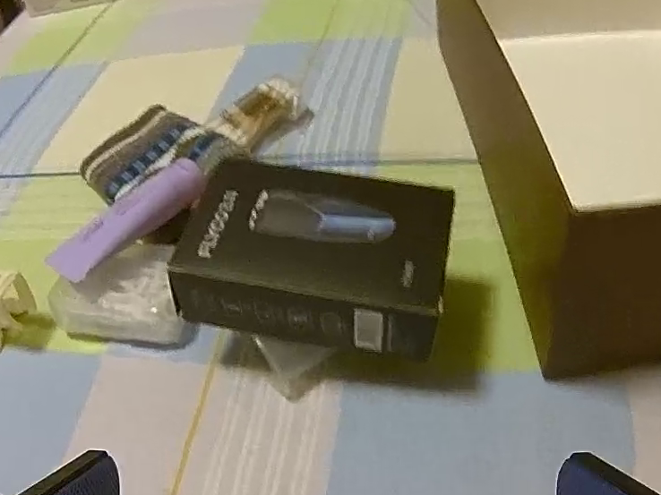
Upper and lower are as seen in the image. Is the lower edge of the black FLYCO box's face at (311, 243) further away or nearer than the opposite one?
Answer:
Nearer.
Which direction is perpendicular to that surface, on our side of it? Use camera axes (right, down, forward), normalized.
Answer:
x=-0.03, y=-0.65, z=-0.76
